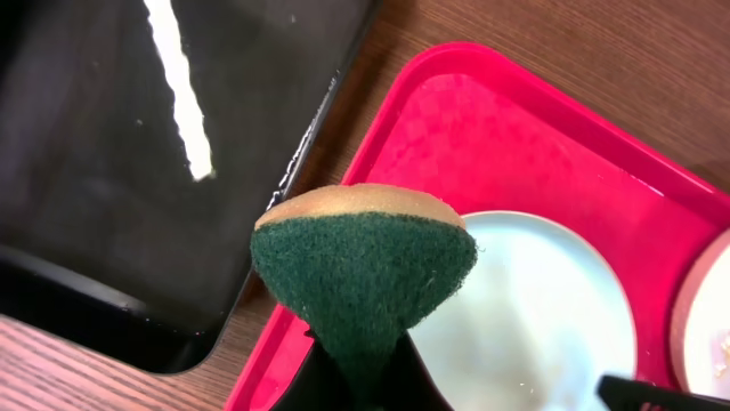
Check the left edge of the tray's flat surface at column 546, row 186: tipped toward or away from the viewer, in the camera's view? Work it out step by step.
Normal (right, down, forward): [0.13, 0.01, -0.99]
Result: toward
